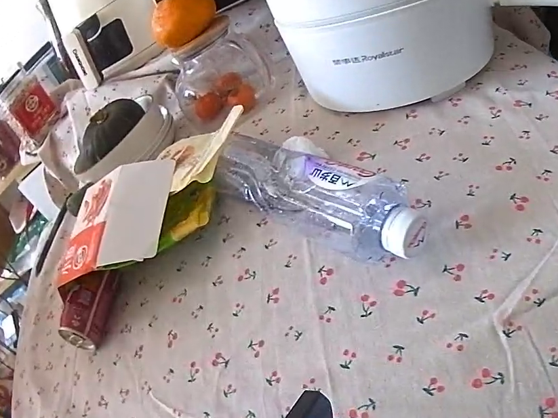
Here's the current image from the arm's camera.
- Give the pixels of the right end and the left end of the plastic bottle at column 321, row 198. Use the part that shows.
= column 423, row 242 and column 220, row 154
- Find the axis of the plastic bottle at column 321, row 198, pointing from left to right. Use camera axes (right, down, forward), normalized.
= x=0.67, y=0.32, z=-0.67
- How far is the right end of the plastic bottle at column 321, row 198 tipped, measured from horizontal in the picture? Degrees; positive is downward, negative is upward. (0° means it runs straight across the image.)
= 23
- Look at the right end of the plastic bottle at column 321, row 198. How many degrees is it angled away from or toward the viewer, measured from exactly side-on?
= Toward by 41°
